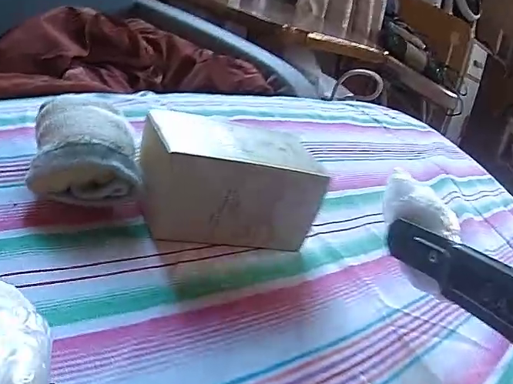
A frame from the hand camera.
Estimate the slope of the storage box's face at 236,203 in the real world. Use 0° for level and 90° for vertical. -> 88 deg
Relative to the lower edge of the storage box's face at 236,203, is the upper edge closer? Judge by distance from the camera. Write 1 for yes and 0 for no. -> 1
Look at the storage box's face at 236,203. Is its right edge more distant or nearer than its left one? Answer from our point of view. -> more distant
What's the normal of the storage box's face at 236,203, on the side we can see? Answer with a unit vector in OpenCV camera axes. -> (0.39, 0.49, -0.78)
